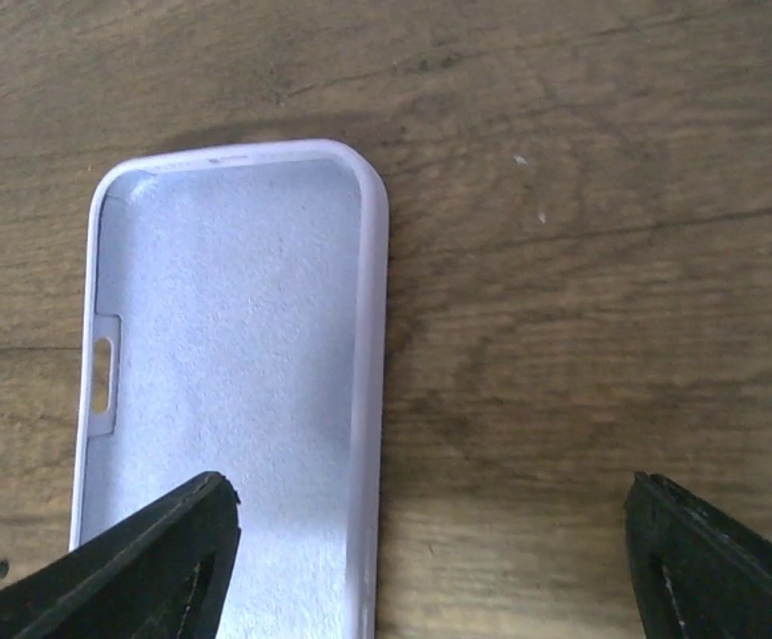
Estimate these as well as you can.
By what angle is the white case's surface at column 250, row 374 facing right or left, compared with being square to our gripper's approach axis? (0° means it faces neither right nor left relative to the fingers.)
left by 19°

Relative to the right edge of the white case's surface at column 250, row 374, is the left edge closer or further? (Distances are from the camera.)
further

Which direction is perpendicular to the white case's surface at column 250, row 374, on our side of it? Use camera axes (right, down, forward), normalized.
x=-0.38, y=-0.04, z=-0.93

